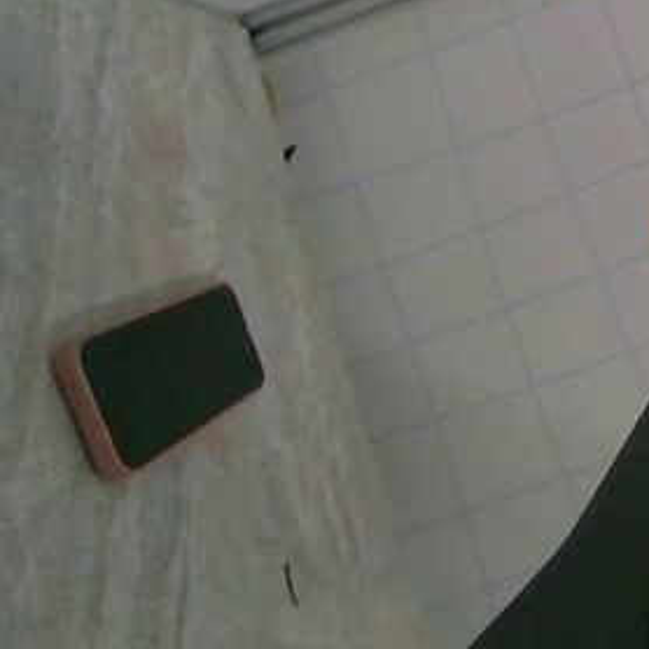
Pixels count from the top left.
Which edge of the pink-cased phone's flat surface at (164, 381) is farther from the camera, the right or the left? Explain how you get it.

Normal (right, down, forward): [0.84, -0.31, -0.44]
Result: right

